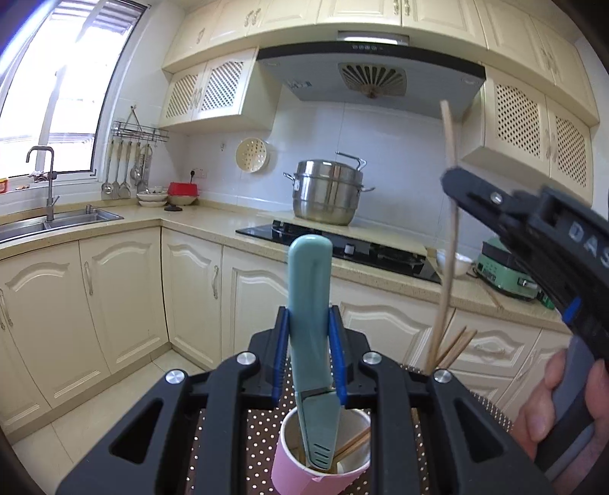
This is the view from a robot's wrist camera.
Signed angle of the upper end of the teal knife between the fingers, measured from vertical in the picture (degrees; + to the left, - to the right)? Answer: 5
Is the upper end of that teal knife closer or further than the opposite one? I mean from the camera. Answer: closer
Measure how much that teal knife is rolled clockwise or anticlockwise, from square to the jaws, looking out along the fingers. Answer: 5° anticlockwise
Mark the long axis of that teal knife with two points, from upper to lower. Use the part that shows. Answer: x=302, y=234 and x=323, y=471
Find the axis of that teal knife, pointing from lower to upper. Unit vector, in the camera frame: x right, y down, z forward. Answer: [-0.08, -0.99, -0.09]
